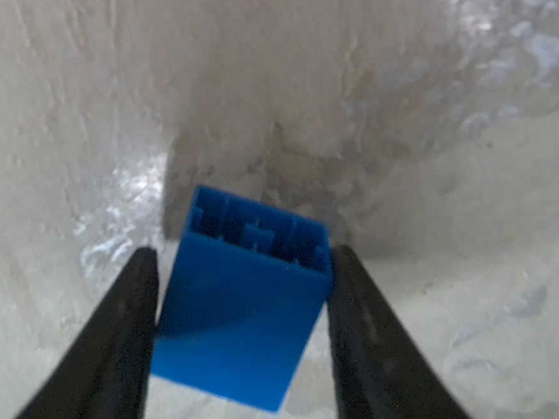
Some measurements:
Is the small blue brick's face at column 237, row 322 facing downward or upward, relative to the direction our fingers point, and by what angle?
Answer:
16° up.
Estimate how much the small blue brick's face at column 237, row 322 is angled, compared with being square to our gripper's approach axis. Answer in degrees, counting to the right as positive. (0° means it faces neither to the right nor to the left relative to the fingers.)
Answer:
-5
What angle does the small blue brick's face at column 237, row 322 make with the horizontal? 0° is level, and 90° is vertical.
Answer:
7°.
